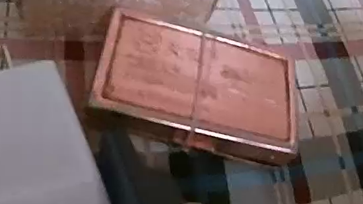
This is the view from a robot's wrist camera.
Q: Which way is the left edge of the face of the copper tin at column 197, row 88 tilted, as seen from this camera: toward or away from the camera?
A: toward the camera
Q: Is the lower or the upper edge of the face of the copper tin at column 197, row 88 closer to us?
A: the lower edge
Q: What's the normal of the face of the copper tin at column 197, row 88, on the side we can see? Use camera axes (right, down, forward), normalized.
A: [0.29, -0.44, -0.85]
